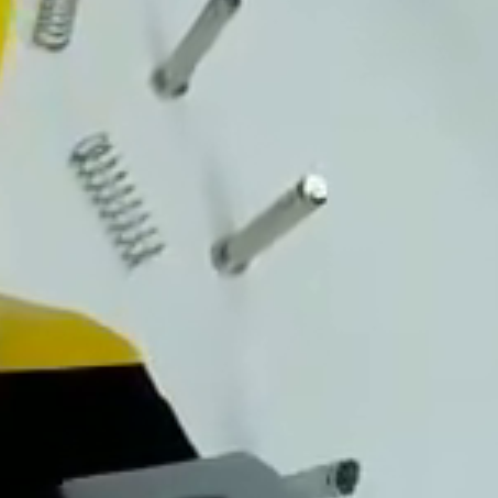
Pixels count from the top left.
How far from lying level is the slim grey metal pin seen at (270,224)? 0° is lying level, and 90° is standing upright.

89 deg.

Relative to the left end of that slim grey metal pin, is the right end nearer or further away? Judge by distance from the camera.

Nearer.

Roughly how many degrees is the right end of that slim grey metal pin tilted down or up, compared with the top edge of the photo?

Up by 38 deg.

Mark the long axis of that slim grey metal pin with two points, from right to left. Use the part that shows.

(323,181) and (216,266)

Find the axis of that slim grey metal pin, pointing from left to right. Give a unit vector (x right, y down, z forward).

[0.53, -0.37, -0.76]

